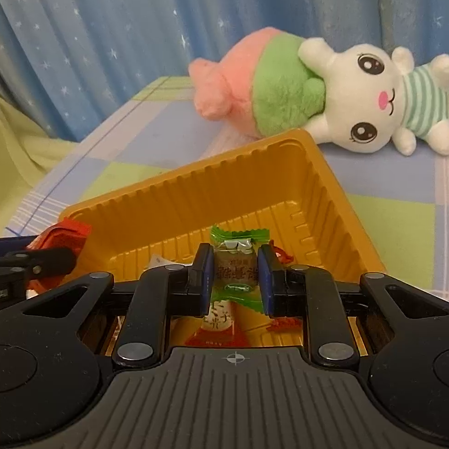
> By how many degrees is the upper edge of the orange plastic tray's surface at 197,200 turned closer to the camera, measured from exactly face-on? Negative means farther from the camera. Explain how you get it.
Normal (right, down, forward): (0.06, 0.55, -0.83)
Result: 30
